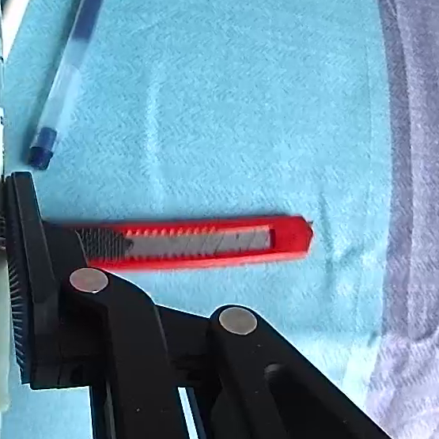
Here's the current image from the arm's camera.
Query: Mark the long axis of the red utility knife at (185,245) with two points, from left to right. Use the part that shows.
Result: (56,247) and (313,233)
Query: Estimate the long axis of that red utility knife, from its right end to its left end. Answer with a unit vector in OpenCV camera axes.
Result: [-0.94, 0.03, -0.34]
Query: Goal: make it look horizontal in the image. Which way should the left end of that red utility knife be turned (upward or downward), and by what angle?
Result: turn it 3° up
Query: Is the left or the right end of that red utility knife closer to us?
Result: left
